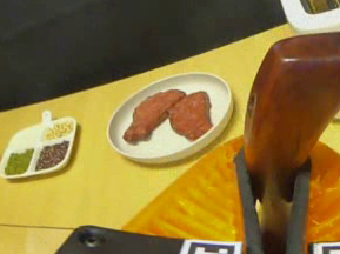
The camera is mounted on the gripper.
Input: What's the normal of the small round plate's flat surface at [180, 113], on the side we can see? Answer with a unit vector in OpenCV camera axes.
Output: x=-0.47, y=-0.64, z=-0.61
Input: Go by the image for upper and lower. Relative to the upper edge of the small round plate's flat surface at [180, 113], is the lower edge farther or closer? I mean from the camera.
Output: Closer
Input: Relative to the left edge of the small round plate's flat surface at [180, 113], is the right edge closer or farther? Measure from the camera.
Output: Closer
